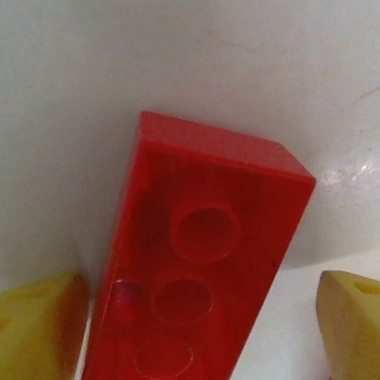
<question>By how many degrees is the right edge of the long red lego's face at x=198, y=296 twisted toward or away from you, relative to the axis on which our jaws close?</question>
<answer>away by 5 degrees</answer>
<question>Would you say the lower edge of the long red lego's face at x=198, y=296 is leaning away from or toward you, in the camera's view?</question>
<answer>away</answer>
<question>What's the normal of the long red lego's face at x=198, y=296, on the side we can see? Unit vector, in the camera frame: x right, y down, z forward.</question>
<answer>(0.07, 0.46, -0.88)</answer>
